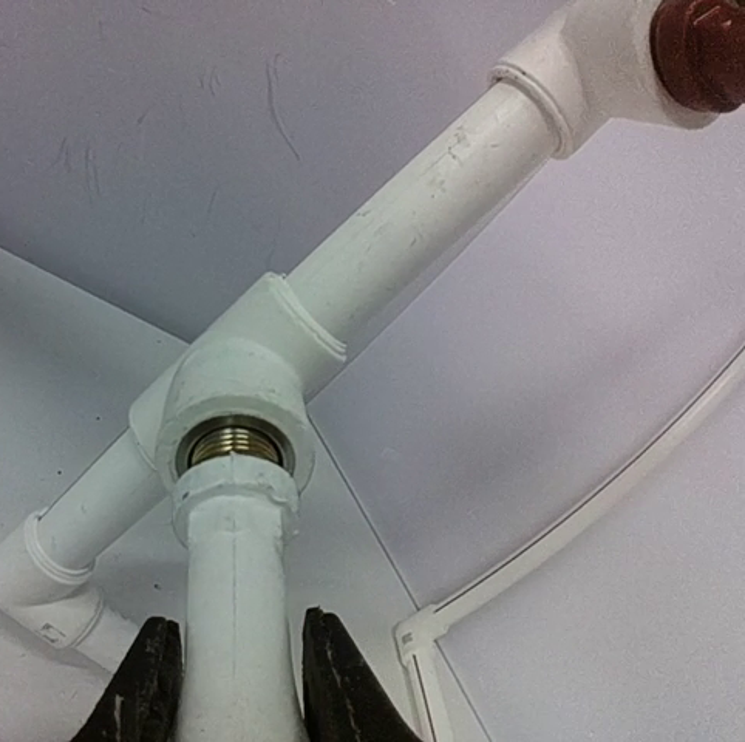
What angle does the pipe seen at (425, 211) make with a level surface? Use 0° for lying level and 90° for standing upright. 84 degrees.
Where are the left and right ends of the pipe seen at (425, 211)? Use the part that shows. (314, 316) and (536, 105)
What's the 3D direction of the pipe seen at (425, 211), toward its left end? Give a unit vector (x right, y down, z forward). x=-0.74, y=0.67, z=0.06
